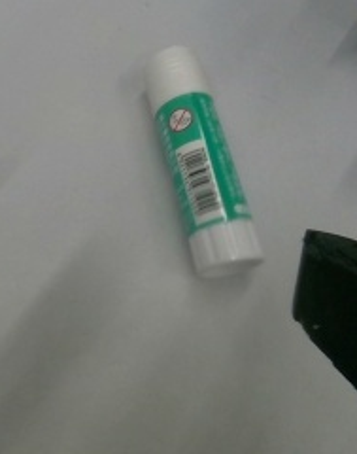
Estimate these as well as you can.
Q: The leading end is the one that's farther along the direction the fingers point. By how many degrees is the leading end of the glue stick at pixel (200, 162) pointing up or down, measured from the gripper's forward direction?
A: up by 52 degrees
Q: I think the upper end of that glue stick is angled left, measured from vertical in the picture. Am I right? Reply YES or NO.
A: YES
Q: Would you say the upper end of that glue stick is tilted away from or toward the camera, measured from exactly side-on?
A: away
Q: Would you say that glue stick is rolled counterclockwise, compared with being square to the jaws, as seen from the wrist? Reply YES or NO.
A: YES
